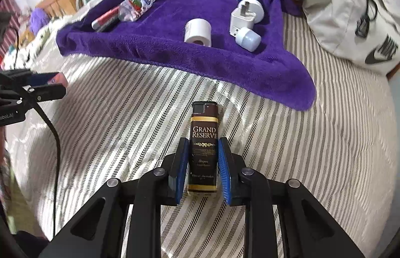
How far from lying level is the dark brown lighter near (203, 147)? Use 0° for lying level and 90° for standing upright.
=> 3 degrees.
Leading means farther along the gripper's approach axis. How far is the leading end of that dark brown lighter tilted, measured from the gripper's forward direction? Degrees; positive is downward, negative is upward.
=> -52
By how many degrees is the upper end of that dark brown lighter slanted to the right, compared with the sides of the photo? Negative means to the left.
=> 4
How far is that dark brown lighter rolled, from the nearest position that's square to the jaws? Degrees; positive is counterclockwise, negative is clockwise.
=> -5
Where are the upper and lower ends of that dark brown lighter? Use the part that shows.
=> (206, 101) and (200, 192)
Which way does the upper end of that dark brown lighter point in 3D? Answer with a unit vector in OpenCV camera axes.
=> (0.07, -0.97, 0.23)
